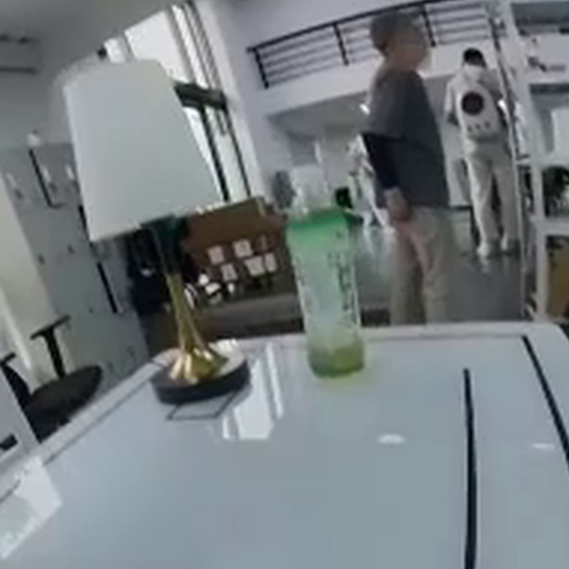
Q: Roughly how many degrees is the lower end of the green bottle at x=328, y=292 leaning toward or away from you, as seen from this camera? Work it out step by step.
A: Ends: lower x=338, y=375; upper x=313, y=207
Axis, upper to lower (right, down, forward): [0.19, 0.97, 0.16]
Result: 12° away
